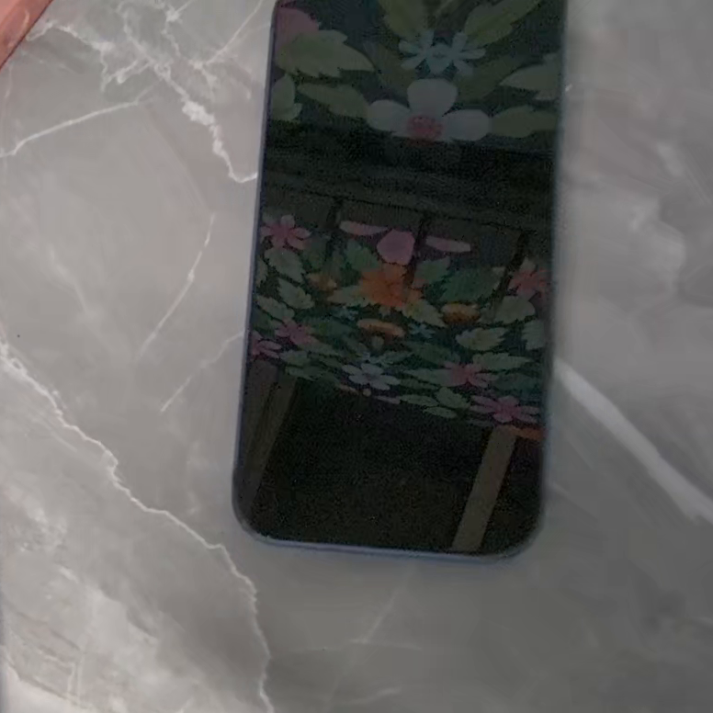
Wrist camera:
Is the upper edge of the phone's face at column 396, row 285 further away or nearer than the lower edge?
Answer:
further away
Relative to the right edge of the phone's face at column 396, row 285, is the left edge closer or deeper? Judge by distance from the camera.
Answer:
closer
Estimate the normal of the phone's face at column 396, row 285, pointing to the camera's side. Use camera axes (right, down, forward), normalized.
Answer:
[0.10, -0.38, -0.92]
